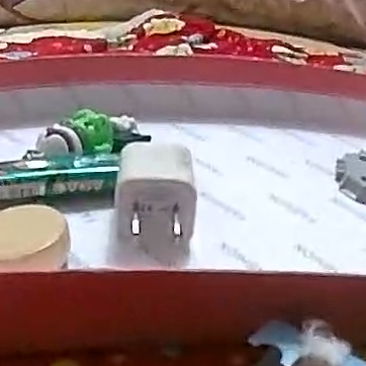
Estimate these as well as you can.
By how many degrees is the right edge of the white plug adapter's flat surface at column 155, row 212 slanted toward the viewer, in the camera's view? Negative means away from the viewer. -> -2
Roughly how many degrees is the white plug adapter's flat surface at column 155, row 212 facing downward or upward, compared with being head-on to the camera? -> Downward by 22 degrees.
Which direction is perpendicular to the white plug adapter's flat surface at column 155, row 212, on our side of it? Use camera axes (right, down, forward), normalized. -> (0.08, 0.32, -0.94)
